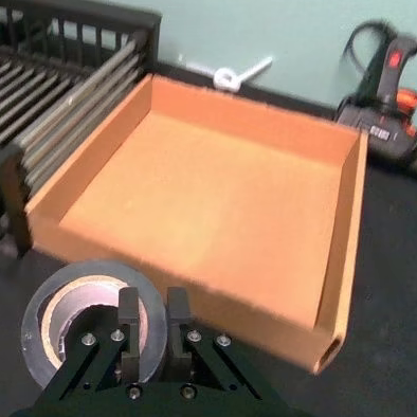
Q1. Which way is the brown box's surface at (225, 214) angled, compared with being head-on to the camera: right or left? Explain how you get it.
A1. Normal (right, down, forward): x=0.13, y=-0.69, z=-0.71
Result: right

